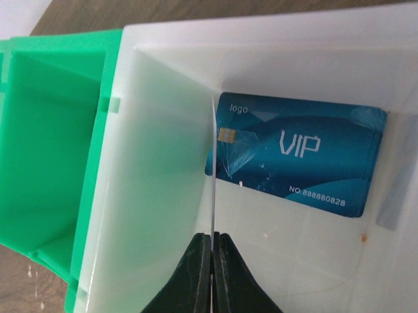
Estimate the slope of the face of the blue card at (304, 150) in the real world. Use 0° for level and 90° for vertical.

2 deg

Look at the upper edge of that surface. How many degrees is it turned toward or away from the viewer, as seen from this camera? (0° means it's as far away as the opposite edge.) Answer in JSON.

{"direction": "away", "degrees": 2}

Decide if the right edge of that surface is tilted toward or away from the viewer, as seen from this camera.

toward

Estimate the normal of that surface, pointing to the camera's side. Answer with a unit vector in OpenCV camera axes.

x=-0.52, y=-0.02, z=-0.85

